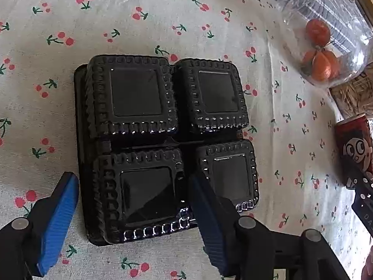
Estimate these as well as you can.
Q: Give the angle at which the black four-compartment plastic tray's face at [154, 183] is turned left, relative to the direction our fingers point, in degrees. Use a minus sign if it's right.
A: -15
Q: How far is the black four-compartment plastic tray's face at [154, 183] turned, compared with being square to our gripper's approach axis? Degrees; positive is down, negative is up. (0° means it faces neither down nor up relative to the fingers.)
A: -29
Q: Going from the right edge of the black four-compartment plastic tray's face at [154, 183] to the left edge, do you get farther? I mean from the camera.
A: nope
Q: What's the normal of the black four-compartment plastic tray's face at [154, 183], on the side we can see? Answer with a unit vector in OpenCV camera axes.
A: (0.44, -0.14, -0.89)
